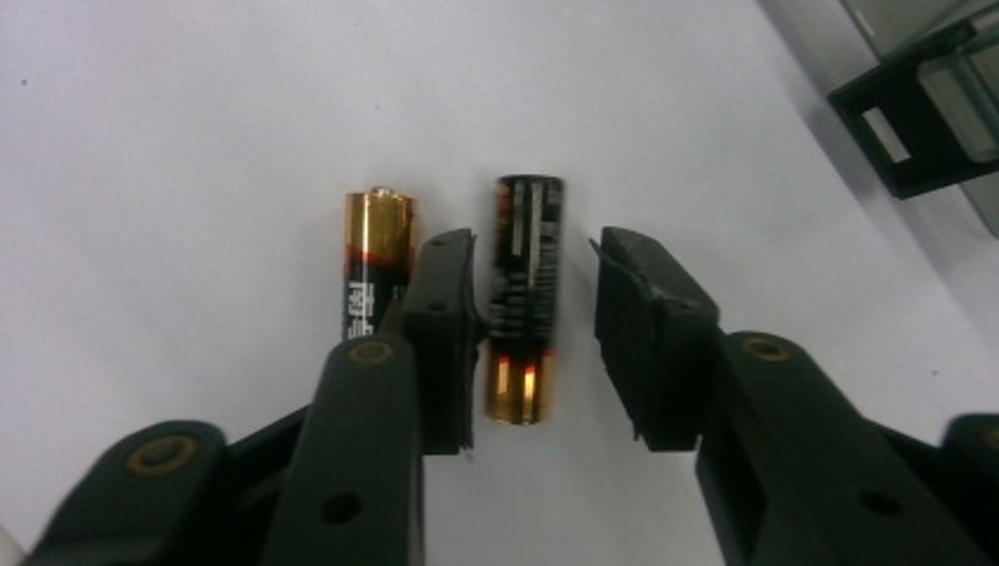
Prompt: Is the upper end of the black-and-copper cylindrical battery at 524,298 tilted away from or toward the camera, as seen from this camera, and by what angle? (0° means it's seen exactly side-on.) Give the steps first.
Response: Ends: upper 534,175; lower 513,423
Axis, lower to upper (right, down, forward): [0.08, -0.99, -0.10]
Result: 8 degrees toward.

